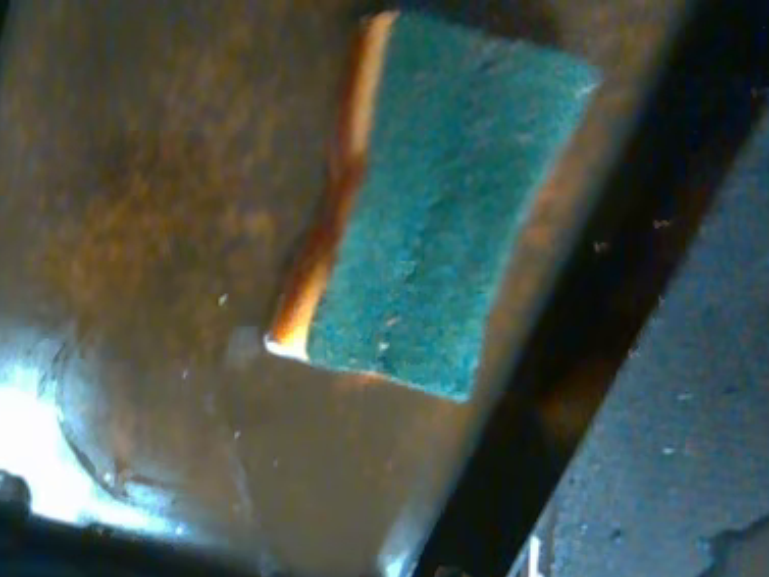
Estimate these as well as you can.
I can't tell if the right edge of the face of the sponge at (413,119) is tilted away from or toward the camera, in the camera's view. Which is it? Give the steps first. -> Normal (right, down, forward): (0.30, 0.18, -0.94)
Result: away
